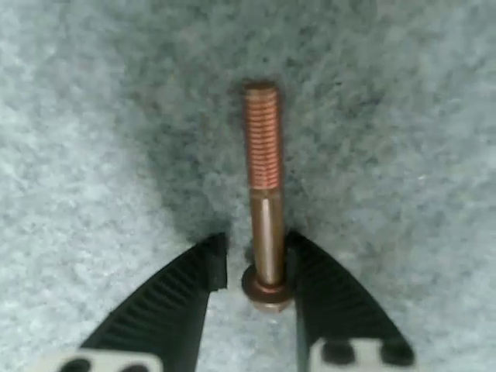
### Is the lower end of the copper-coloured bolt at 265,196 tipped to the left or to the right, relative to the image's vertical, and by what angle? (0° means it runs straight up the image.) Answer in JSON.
{"direction": "right", "degrees": 1}

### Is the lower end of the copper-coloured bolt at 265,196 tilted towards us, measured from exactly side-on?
No

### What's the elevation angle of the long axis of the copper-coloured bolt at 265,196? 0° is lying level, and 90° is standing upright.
5°

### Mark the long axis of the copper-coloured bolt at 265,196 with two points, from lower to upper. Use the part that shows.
268,312 and 263,82

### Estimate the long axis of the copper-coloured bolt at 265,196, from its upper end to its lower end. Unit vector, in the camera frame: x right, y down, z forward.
[0.05, 0.86, 0.51]

